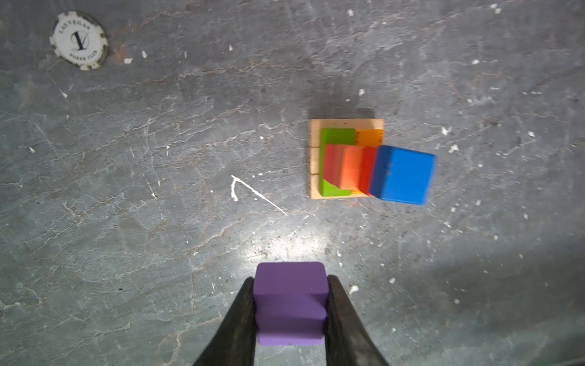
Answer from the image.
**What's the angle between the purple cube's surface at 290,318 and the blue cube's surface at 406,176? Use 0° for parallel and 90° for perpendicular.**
12°.

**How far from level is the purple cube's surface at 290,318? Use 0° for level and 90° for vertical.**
12°.

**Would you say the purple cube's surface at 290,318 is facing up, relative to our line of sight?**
No.

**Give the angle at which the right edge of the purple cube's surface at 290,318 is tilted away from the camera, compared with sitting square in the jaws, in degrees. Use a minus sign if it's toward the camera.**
0

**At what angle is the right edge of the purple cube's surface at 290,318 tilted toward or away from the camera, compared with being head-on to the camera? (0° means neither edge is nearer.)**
Away by 1°.

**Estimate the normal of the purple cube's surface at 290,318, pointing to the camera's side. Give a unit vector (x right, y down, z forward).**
[0.02, 0.37, -0.93]

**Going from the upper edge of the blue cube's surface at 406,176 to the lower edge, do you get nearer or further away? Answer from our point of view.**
Further away.

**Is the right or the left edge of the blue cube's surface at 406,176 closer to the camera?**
Left.

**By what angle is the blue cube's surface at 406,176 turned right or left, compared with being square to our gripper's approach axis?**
Right by 9°.

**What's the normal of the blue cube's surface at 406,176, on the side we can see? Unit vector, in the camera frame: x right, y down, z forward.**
[0.17, 0.24, -0.96]

